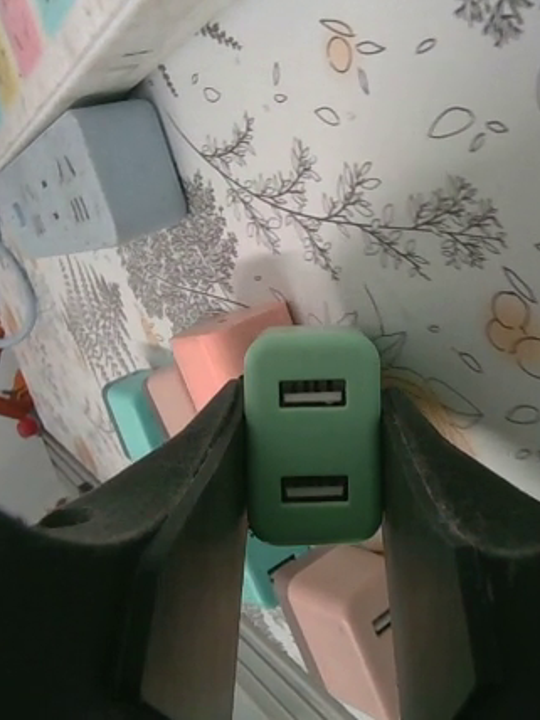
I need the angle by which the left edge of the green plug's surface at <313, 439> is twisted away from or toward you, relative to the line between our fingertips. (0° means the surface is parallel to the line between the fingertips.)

3° toward me

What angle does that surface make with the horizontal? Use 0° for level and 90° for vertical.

62°

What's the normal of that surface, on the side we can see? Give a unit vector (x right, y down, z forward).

x=-0.04, y=0.06, z=-1.00

